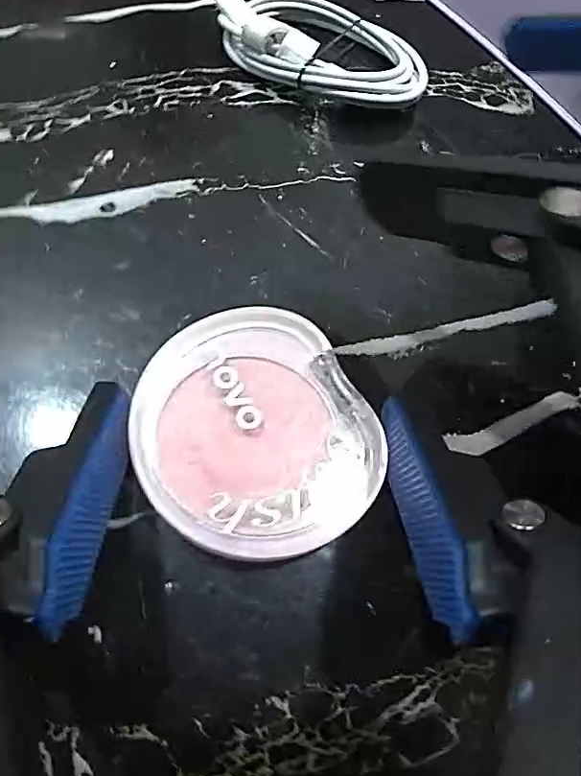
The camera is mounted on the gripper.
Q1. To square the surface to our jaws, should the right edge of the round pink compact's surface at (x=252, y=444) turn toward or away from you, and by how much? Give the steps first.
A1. Normal (right, down, forward): [0.12, -0.34, -0.93]
Line between the fingertips: [1.00, 0.00, 0.08]
Result: turn it toward me by 3°

